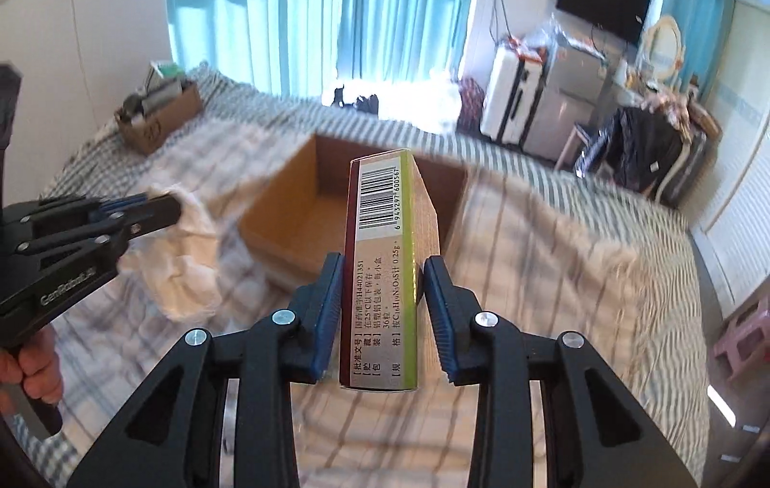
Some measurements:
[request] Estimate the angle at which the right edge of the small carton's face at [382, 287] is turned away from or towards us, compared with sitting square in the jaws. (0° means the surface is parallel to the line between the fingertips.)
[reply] towards us by 17 deg
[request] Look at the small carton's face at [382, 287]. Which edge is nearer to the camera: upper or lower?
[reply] the lower edge
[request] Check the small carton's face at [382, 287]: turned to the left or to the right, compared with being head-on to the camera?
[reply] to the left
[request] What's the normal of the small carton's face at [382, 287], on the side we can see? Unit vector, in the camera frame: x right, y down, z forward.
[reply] (-0.28, -0.43, -0.86)
